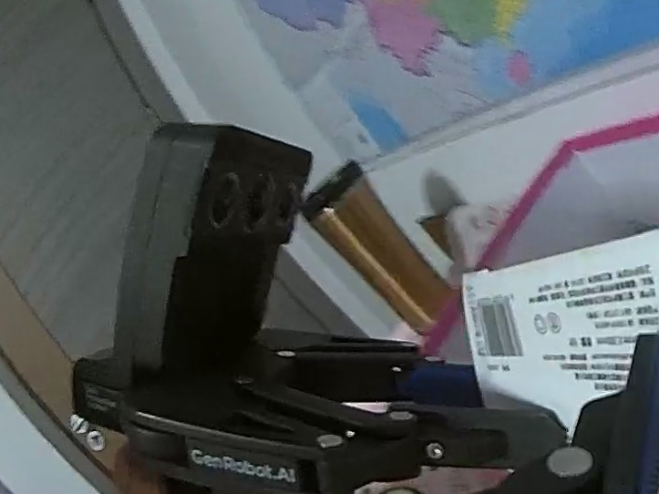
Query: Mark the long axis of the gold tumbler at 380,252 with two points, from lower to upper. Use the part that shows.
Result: 440,320 and 324,181
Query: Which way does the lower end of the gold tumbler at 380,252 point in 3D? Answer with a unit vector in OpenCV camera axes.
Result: [0.65, 0.71, 0.25]
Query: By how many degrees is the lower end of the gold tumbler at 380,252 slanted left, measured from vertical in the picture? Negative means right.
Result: -40
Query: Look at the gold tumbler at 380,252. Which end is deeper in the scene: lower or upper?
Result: lower
